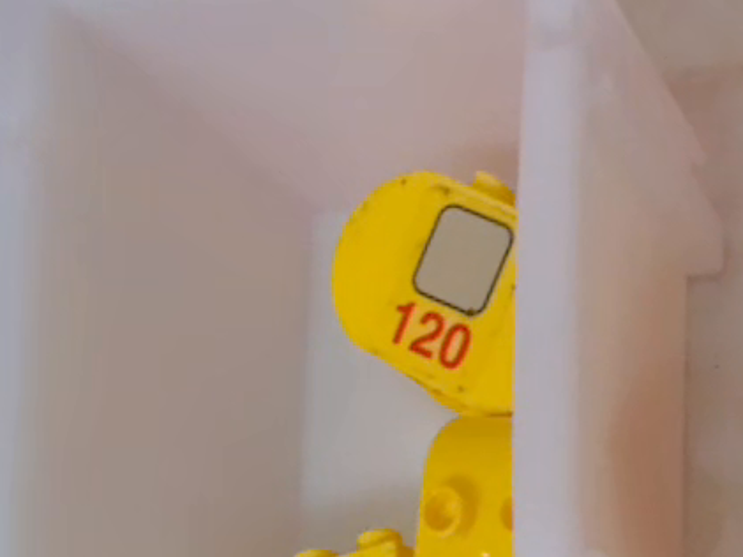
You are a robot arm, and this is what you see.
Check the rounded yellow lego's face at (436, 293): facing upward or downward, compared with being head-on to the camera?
upward
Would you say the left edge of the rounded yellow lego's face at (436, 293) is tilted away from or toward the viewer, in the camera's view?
away from the viewer
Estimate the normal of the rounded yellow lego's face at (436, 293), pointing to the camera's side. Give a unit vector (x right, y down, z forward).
[-0.54, -0.37, -0.76]
